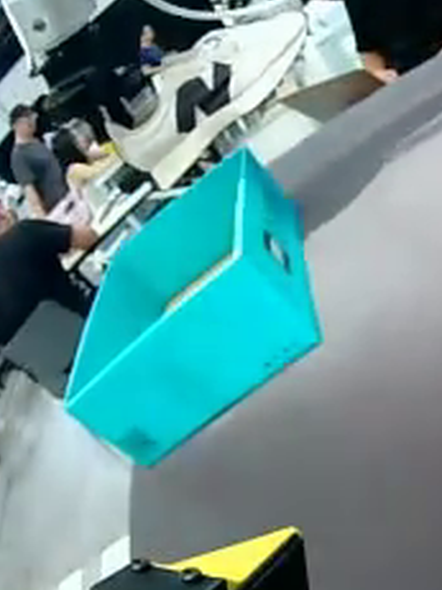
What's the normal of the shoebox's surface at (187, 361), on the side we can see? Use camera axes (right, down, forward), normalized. x=0.01, y=0.55, z=-0.84
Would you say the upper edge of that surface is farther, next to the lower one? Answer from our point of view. no
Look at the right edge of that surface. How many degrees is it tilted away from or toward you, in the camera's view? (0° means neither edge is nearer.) toward me by 2 degrees
